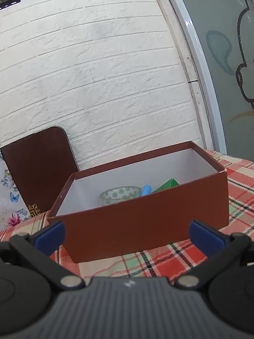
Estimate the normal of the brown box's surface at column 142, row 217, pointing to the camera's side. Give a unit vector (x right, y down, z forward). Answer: [0.02, 0.40, -0.91]
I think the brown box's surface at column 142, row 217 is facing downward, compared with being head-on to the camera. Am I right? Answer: yep
